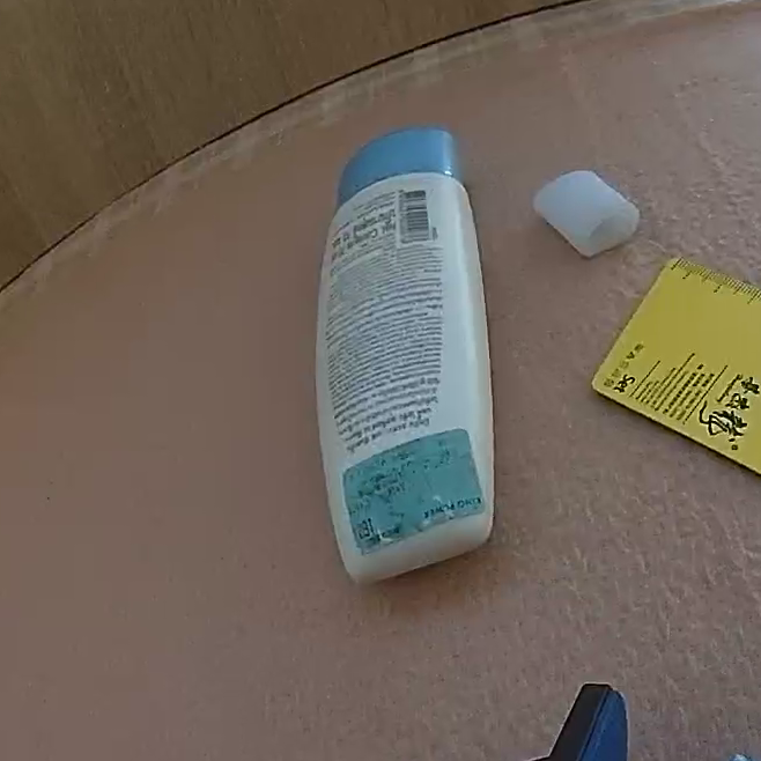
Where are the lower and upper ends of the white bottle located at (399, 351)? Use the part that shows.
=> (420, 575) and (400, 128)
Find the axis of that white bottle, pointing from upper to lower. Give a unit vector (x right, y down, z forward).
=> [0.05, 0.81, -0.58]
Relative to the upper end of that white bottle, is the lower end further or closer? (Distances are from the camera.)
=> closer
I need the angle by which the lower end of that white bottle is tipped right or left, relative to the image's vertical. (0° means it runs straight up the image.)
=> right by 2 degrees
